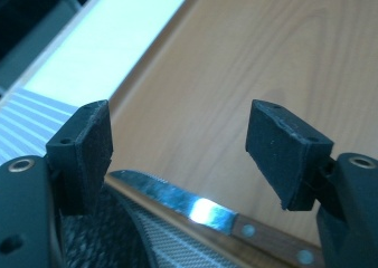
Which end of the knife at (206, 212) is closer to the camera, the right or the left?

Right

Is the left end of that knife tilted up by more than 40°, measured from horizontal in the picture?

No

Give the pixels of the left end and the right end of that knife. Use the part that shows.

(112, 168) and (323, 266)

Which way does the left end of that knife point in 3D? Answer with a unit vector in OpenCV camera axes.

[-0.83, -0.22, 0.51]

